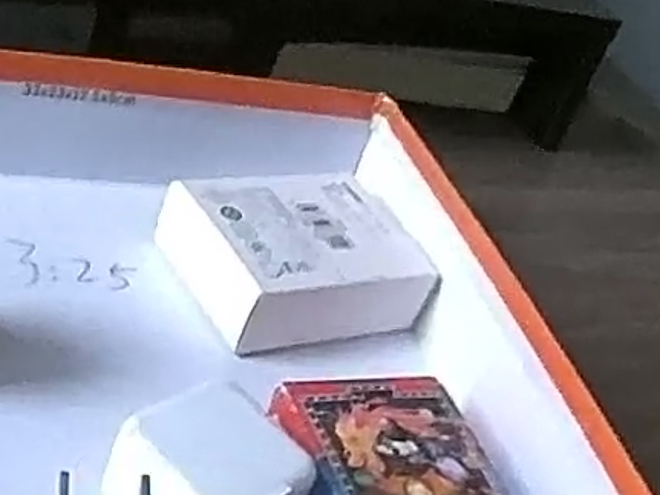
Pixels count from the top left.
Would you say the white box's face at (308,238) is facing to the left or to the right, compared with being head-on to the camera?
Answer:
right
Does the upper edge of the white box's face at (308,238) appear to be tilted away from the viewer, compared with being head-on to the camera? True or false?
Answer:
true
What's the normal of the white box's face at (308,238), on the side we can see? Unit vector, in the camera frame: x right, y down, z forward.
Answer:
[0.37, -0.76, -0.54]
